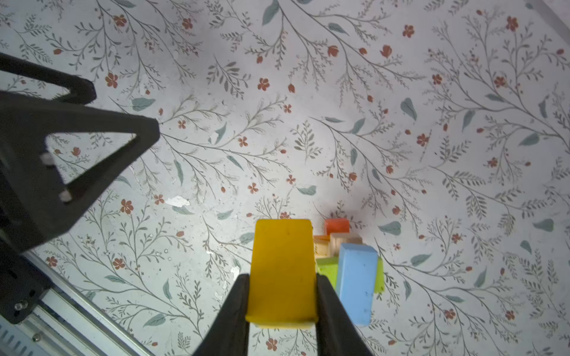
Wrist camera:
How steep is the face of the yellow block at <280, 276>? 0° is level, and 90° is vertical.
44°
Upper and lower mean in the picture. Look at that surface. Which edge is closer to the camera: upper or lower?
the lower edge
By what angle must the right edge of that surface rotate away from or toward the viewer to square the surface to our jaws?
turn it away from the viewer by 2°
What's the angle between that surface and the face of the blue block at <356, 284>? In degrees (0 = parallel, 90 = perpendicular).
44°
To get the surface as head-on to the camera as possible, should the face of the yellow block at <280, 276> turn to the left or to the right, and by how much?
turn it to the right by 2°
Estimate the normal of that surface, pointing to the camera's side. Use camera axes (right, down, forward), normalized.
x=-0.02, y=-0.65, z=-0.76
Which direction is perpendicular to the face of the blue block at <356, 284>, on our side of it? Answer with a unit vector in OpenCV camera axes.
x=0.02, y=0.06, z=-1.00
